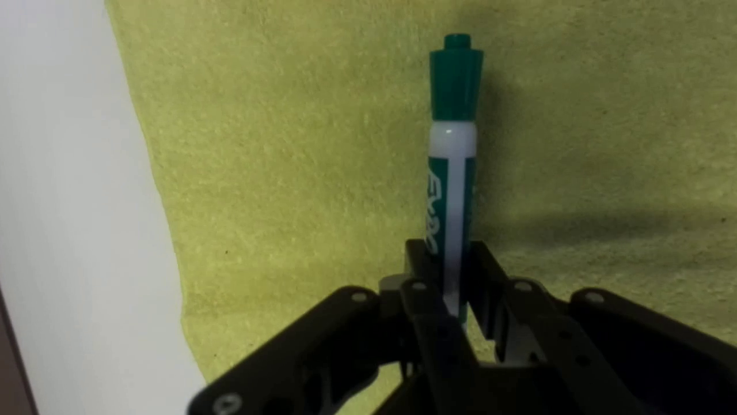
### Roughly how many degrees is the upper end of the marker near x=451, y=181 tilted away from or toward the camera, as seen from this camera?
toward the camera by 5°

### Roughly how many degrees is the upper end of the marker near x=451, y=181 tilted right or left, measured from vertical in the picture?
right by 2°

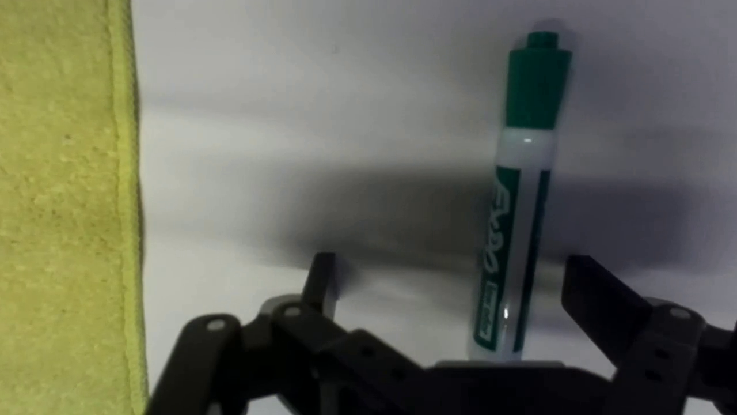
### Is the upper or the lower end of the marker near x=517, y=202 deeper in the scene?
the lower end

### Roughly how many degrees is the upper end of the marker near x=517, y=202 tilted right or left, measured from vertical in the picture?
right by 9°

